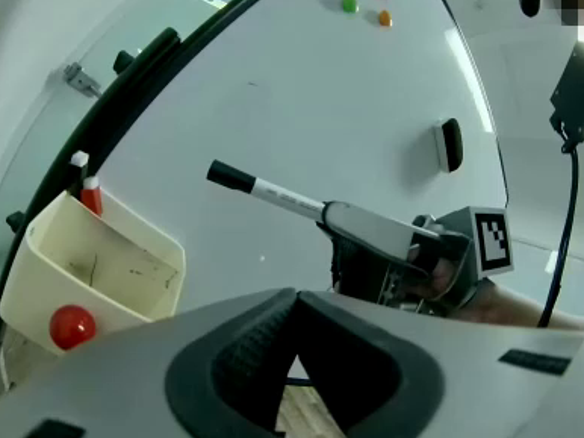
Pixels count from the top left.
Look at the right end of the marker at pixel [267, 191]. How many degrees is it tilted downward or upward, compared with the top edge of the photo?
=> 22 degrees down.
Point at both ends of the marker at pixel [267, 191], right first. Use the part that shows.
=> [324, 213] and [209, 168]
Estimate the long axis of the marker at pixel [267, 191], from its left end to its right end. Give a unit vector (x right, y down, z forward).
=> x=0.91, y=0.34, z=0.24
